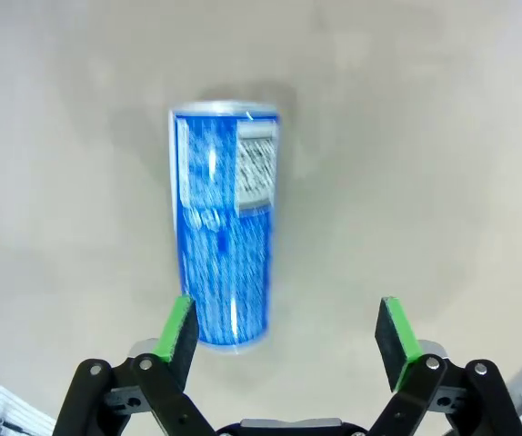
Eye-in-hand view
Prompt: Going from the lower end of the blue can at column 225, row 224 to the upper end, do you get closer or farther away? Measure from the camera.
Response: closer

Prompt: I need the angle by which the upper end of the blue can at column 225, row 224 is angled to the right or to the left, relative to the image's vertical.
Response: left by 3 deg

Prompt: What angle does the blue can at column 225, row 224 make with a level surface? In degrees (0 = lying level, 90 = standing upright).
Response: 1 deg

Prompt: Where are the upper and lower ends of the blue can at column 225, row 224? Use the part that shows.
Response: column 220, row 101 and column 235, row 347

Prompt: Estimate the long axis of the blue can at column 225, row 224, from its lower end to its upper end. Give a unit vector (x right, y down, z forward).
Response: x=-0.01, y=-0.93, z=-0.37

